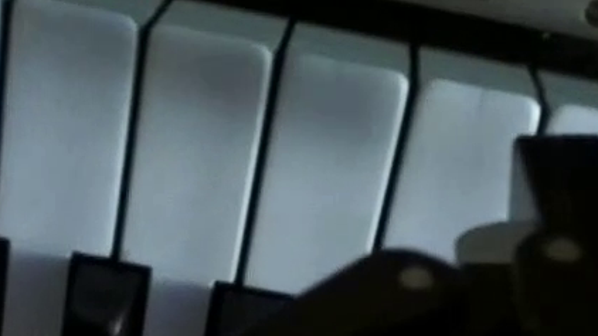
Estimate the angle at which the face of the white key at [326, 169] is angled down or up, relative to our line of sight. 24 degrees down
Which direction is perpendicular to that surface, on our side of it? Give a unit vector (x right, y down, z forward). x=-0.09, y=0.41, z=-0.91
